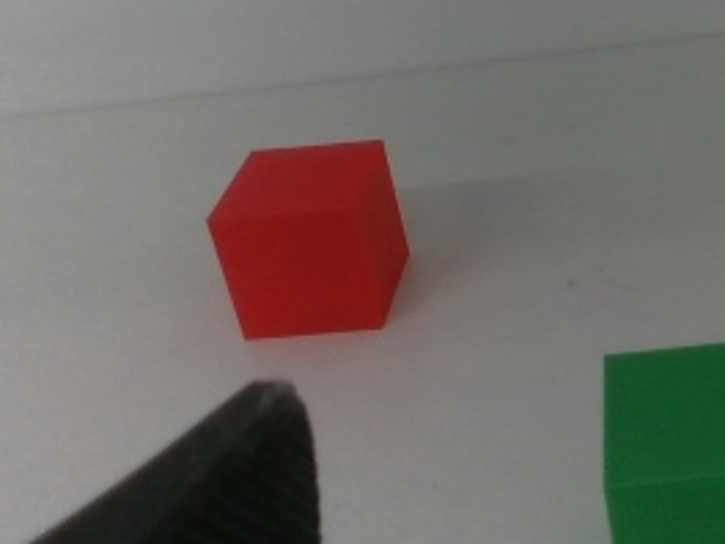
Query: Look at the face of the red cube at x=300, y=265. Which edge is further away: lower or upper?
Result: lower
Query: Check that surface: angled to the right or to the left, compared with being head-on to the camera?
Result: left
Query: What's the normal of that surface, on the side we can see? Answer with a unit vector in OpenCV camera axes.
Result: x=-0.17, y=0.53, z=-0.83
